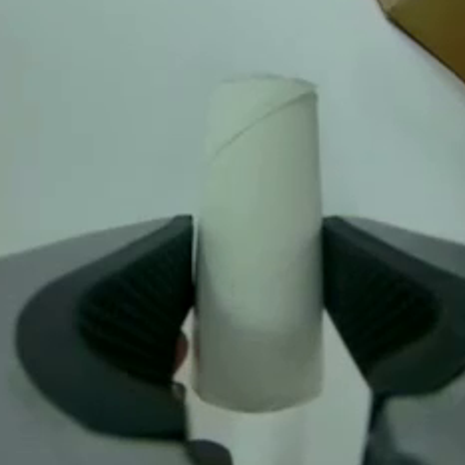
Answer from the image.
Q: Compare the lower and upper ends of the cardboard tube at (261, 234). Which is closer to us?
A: upper
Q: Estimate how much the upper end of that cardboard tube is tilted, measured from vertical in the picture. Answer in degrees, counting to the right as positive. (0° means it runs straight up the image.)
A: 3
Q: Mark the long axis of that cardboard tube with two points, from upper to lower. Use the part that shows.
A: (269, 78) and (251, 411)
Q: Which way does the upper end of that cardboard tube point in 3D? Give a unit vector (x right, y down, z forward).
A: x=0.06, y=-0.97, z=-0.22
